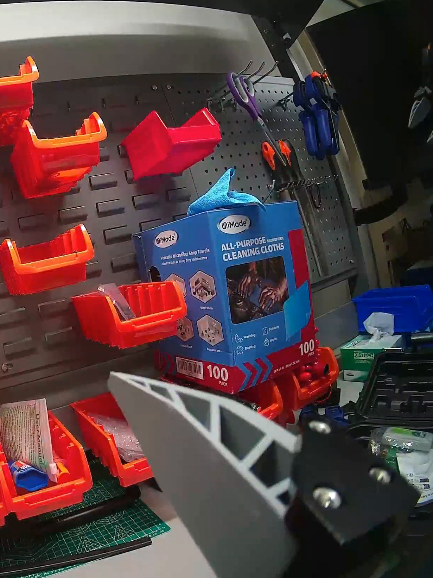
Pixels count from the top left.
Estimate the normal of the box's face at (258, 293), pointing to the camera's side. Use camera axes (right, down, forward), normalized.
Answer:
(0.66, -0.01, -0.75)
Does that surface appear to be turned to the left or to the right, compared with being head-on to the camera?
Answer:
Right.
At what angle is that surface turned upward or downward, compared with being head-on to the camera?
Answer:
0 degrees.
